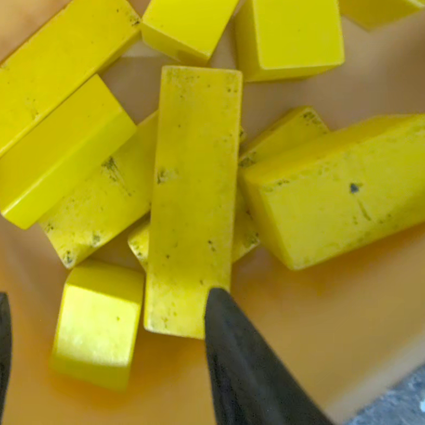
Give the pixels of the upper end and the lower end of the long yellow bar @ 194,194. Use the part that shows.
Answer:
207,67 and 179,339
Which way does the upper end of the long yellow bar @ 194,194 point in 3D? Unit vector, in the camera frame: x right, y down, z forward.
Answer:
(0.14, -0.97, -0.18)
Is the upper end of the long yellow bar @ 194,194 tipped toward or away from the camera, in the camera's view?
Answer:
toward the camera
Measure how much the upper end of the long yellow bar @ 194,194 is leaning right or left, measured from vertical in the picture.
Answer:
right by 6 degrees
